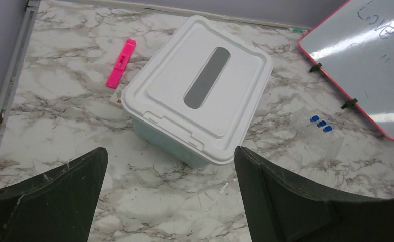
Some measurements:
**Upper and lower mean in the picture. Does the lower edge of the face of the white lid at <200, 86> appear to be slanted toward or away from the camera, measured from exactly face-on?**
toward

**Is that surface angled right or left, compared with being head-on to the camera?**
right

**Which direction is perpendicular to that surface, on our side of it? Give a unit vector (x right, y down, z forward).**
(0.27, -0.45, -0.85)

